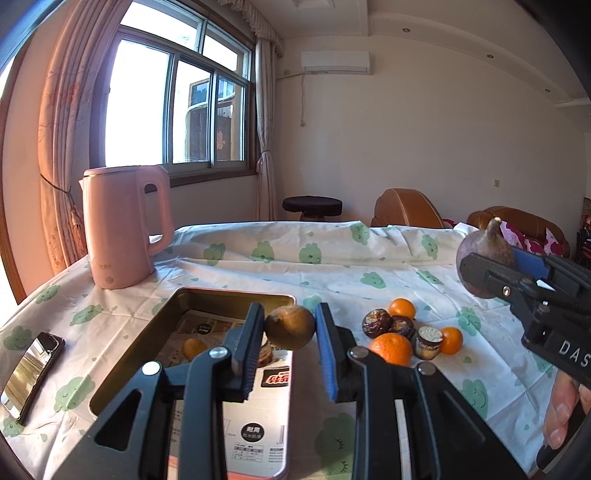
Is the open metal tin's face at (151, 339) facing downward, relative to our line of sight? yes
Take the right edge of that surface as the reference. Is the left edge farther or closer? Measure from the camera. closer
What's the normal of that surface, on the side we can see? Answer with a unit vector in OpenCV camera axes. [0.99, 0.11, 0.00]
